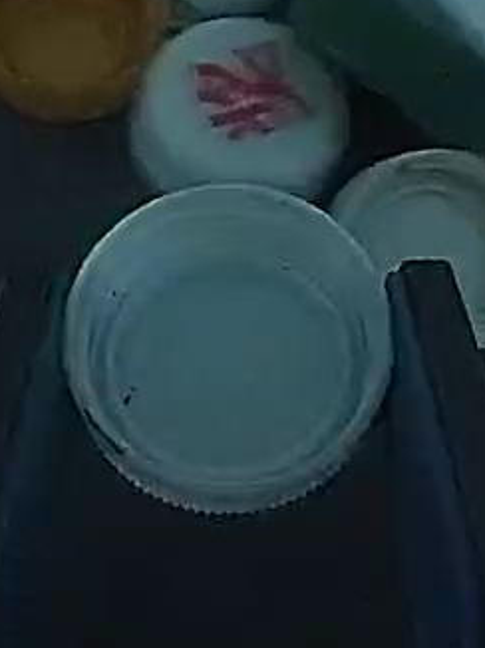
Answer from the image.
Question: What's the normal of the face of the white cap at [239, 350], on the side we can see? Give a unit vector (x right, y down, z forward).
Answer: [-0.02, -0.19, -0.98]

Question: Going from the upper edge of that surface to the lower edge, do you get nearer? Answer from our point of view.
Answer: Yes.

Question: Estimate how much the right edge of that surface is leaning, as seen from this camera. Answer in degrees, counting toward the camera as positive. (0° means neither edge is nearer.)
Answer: 1

